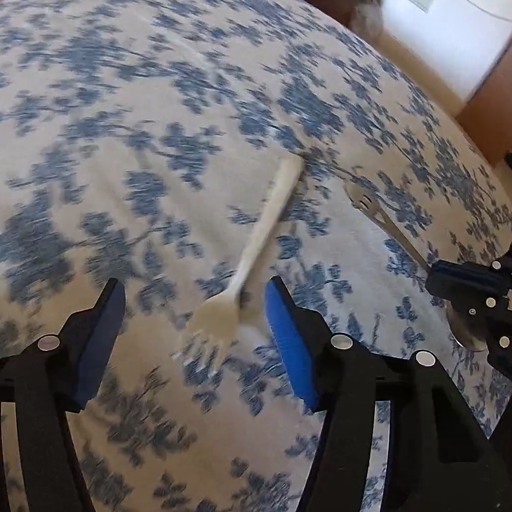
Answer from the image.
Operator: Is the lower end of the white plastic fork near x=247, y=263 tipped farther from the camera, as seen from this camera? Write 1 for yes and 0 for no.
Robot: 0
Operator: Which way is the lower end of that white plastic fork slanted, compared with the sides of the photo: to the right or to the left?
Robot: left
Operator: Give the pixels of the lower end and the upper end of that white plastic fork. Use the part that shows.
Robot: x=191, y=368 and x=296, y=155
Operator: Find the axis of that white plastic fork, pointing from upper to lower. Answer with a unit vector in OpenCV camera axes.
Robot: [-0.39, 0.83, -0.39]
